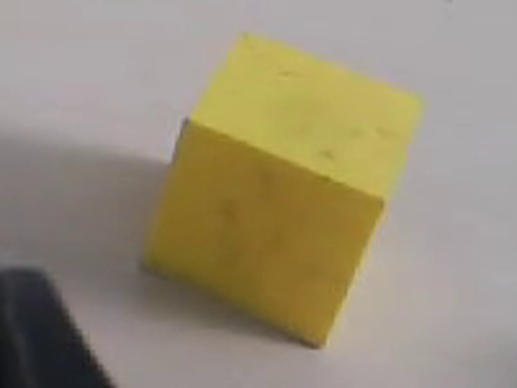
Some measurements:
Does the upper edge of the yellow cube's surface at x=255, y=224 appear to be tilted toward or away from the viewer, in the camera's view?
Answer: toward
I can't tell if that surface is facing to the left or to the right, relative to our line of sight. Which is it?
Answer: left
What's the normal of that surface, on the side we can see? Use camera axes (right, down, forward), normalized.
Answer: (-0.28, 0.57, -0.77)
